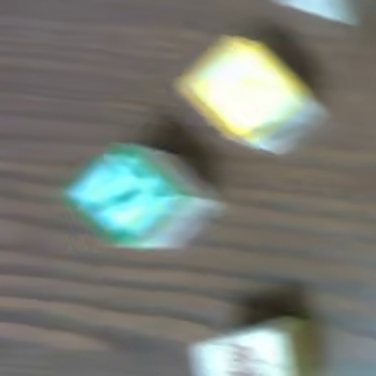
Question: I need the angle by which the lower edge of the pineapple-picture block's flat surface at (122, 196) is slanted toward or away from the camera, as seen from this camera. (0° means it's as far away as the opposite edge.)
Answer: Toward the camera by 4°

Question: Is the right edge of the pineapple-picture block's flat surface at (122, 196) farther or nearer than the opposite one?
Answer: Nearer

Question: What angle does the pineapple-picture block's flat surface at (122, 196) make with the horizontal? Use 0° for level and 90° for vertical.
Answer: 1°

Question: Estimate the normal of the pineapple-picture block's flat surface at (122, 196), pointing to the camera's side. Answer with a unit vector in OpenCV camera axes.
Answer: x=-0.48, y=-0.08, z=-0.88

